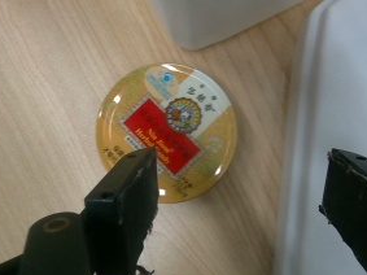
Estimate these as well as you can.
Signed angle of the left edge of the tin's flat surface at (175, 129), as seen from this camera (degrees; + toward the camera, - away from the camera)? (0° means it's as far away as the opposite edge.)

-6

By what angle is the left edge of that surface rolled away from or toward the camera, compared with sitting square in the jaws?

toward by 2 deg

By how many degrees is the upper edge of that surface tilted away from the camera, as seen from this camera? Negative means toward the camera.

7

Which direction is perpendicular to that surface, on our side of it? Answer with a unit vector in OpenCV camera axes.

[-0.07, -0.09, -0.99]

